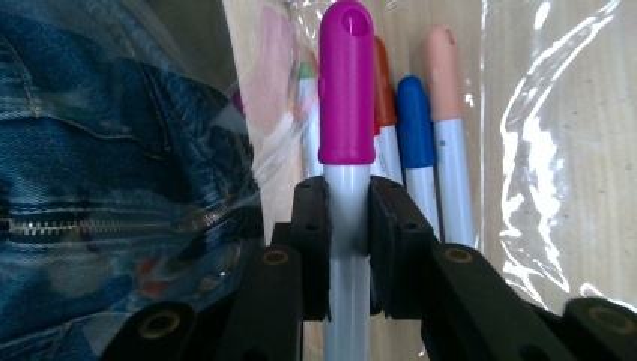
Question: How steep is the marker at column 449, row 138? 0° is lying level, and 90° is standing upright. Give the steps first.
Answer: Ends: upper column 437, row 25; lower column 460, row 246
Axis, lower to upper (right, down, forward): [-0.14, -0.98, -0.10]
Up: [-0.12, 0.16, -0.98]
Result: 2°

